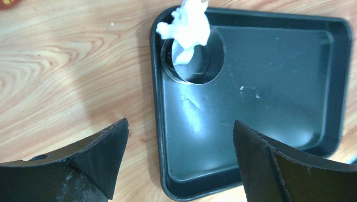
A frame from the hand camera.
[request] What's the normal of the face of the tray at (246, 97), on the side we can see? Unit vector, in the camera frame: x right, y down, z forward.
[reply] x=0.32, y=0.14, z=-0.94
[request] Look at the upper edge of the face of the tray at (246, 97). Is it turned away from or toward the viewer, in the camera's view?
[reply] toward the viewer
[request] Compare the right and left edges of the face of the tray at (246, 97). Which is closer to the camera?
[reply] the left edge
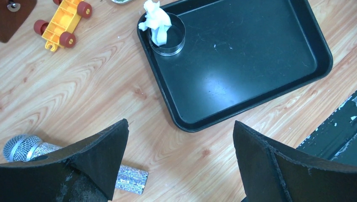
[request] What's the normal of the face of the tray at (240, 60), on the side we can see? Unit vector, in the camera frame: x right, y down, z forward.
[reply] x=0.05, y=-0.08, z=-0.99
